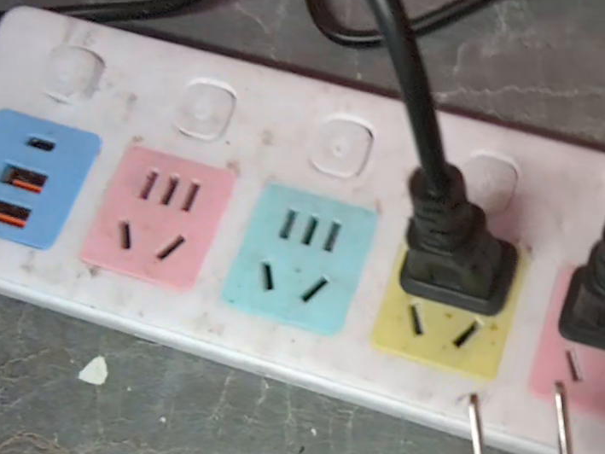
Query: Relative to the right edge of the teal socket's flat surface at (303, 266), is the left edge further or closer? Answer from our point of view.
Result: further
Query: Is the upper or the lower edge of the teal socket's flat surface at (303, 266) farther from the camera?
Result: upper
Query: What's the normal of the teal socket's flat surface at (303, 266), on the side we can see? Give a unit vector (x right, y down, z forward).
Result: [-0.40, -0.41, -0.82]
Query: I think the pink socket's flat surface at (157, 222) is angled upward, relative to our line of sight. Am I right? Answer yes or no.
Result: yes
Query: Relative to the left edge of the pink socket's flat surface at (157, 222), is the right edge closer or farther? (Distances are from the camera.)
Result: closer
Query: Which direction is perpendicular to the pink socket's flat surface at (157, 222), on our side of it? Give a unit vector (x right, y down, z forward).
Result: [-0.41, -0.41, -0.82]
